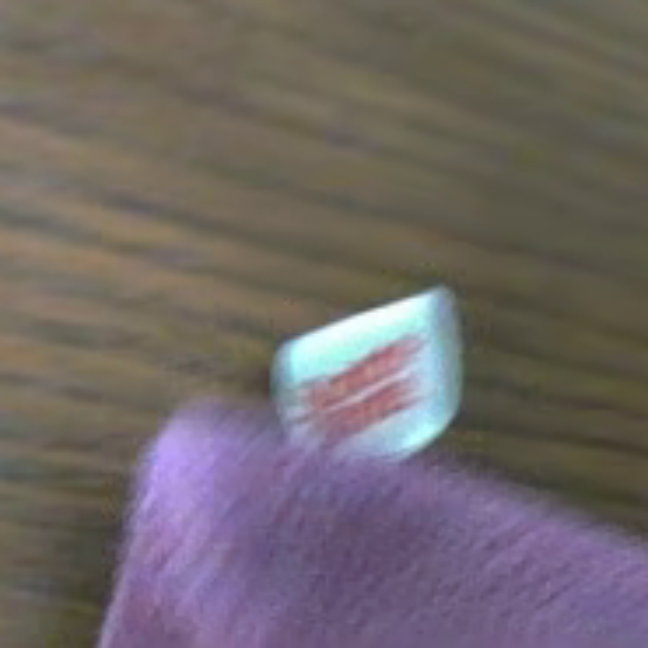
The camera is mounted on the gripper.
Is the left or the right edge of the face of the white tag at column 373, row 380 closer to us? left
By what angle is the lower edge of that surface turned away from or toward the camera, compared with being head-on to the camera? toward by 14°
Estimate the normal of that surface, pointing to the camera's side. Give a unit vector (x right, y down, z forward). x=0.11, y=-0.28, z=-0.96
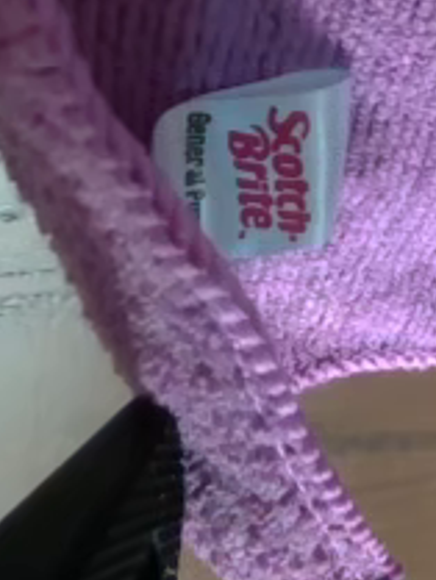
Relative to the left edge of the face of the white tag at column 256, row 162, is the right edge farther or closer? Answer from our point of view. farther
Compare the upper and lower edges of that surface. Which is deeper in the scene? lower
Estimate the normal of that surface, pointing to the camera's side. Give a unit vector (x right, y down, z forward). x=0.26, y=0.75, z=-0.61
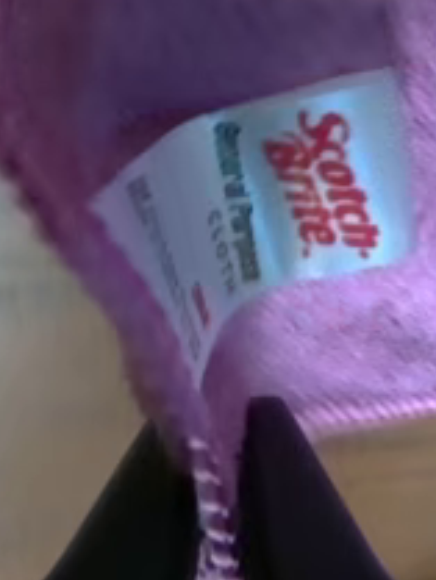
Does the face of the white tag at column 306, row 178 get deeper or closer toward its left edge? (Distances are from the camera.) closer
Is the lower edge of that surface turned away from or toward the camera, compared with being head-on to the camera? away
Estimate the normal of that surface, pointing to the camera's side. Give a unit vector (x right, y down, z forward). x=0.25, y=0.71, z=-0.66
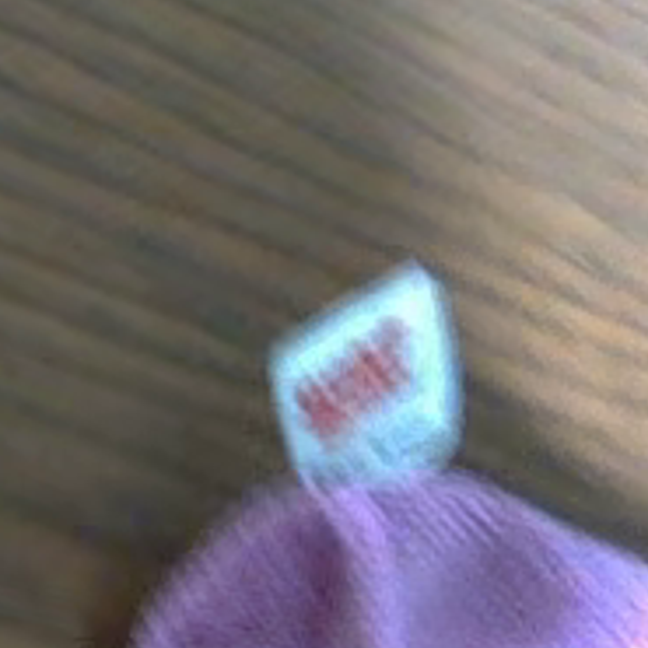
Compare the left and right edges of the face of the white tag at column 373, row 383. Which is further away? right
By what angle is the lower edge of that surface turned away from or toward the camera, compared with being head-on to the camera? toward by 6°
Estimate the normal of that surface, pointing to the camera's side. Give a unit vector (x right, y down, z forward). x=0.59, y=-0.13, z=-0.80
